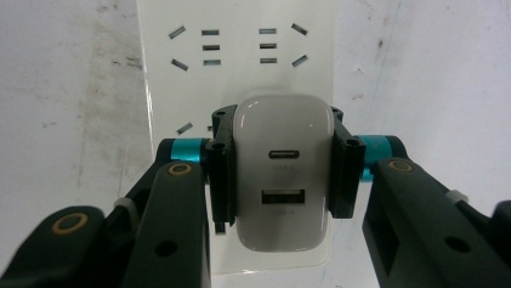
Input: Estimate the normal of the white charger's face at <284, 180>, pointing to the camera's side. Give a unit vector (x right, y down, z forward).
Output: [0.01, 0.20, -0.98]
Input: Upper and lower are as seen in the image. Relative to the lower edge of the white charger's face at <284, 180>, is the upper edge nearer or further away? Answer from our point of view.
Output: nearer
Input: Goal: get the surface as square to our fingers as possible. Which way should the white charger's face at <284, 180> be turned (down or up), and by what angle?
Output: turn it 7 degrees down
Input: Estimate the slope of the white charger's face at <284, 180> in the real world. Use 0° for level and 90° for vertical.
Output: 4 degrees
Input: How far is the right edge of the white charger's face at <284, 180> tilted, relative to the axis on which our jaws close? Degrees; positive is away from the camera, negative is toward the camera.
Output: 0
